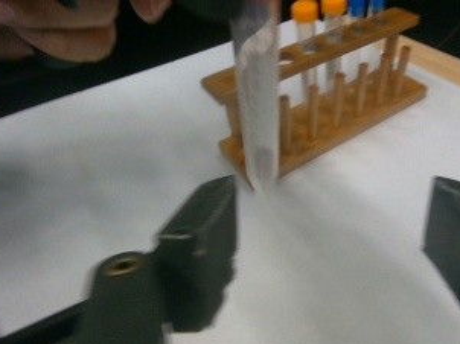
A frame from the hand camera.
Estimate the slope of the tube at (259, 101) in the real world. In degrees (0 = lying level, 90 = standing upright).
85°.
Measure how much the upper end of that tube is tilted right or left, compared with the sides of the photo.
Left by 3°.
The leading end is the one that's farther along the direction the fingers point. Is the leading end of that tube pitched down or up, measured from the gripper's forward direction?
Down.
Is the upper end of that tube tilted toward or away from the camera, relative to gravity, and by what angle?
Away by 3°.
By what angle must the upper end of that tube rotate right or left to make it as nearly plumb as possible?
Turn it left by 4°.
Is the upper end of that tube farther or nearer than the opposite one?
Nearer.
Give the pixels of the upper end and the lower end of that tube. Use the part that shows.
(254, 0) and (264, 190)
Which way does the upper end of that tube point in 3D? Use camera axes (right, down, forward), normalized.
[-0.10, -0.74, -0.66]
